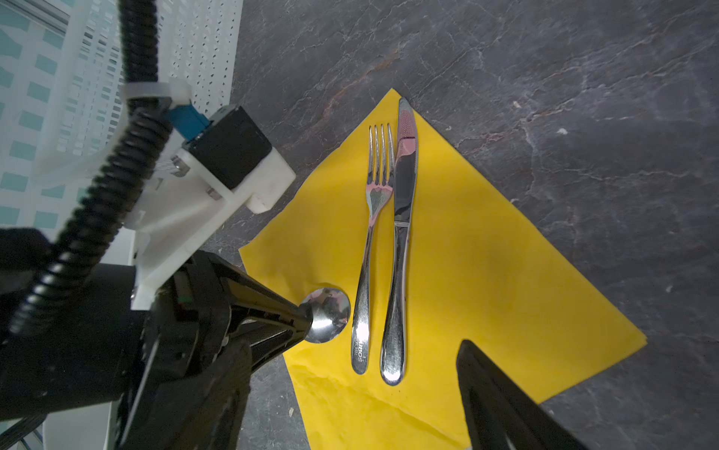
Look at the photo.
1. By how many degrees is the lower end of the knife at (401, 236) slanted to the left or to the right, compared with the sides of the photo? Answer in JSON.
{"direction": "left", "degrees": 4}
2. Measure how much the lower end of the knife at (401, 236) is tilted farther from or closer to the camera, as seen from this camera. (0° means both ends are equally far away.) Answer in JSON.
{"direction": "closer", "degrees": 7}
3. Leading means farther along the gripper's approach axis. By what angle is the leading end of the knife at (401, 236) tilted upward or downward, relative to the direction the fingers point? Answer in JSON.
{"direction": "up", "degrees": 54}
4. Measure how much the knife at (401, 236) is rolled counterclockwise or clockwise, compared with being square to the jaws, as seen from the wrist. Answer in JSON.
{"direction": "CW", "degrees": 7}
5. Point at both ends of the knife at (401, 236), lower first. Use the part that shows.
(391, 385) and (410, 97)
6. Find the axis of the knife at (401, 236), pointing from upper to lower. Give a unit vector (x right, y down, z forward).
x=-0.09, y=0.99, z=-0.12
